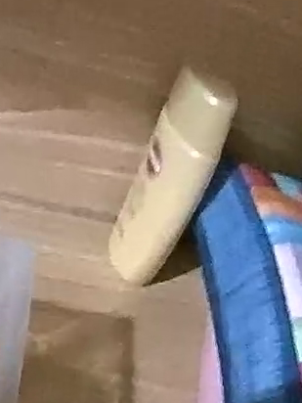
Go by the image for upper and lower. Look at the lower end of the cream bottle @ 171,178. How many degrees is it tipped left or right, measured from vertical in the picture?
23 degrees left

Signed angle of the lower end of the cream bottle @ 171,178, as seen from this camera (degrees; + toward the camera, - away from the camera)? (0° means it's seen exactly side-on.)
-30

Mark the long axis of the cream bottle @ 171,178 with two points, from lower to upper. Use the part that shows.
124,278 and 209,74

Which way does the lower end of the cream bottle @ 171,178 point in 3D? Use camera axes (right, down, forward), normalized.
(-0.36, 0.77, 0.52)

